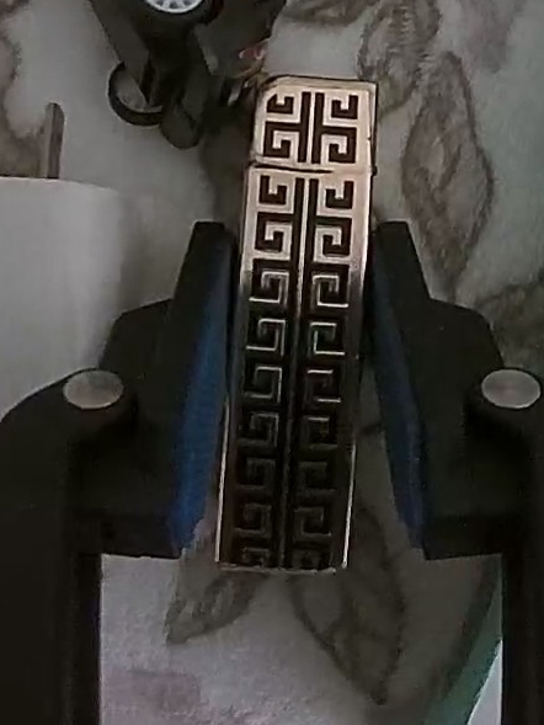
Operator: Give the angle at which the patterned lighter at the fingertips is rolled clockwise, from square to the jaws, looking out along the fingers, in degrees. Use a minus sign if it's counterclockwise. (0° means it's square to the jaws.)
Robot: 7
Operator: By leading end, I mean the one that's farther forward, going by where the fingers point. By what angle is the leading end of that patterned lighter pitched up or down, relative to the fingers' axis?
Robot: 54 degrees up
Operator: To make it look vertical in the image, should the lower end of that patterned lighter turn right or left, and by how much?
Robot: turn it 6 degrees right
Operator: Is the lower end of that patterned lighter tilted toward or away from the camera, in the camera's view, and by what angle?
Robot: 0 degrees
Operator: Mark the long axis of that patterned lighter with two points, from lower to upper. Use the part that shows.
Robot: (274, 571) and (326, 77)
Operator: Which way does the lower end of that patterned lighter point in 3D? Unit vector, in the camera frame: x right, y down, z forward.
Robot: x=-0.11, y=0.99, z=0.05
